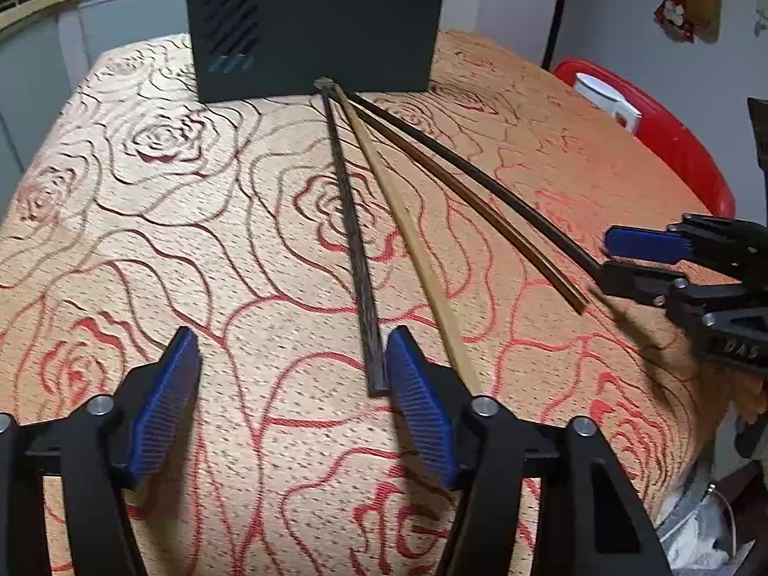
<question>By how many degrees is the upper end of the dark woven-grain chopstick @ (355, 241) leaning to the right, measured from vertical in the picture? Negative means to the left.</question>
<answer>-10</answer>
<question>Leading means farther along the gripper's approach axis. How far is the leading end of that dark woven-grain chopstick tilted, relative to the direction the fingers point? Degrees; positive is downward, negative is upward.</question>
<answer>-30</answer>
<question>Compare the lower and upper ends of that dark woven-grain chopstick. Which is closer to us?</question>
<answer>Lower.</answer>
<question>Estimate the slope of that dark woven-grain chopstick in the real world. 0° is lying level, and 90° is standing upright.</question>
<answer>0 degrees.</answer>
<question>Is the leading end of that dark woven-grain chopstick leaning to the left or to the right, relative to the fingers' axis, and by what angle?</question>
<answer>0 degrees.</answer>
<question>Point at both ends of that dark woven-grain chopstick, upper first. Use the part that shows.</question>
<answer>(323, 89) and (379, 395)</answer>
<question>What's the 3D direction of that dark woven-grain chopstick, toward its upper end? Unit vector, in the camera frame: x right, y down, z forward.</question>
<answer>x=-0.17, y=-0.80, z=0.58</answer>
